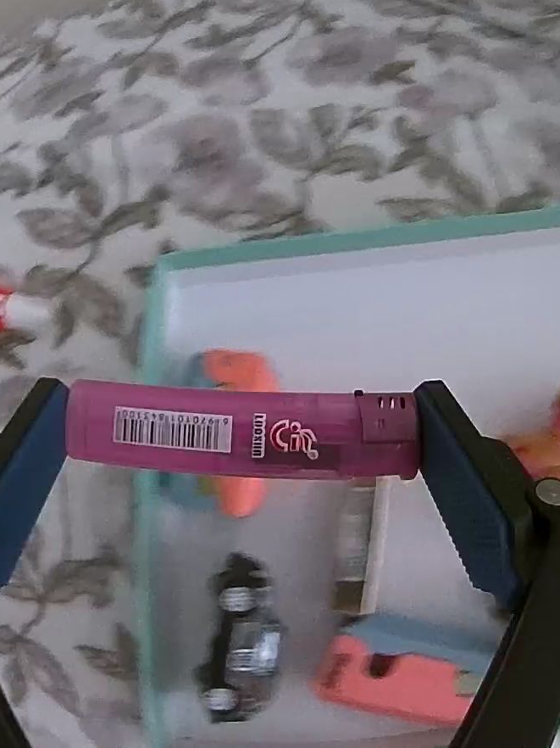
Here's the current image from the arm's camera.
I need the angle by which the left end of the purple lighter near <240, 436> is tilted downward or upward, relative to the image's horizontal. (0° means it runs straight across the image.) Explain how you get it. Ends: left <59, 417>; right <421, 439>
Result: 3° up
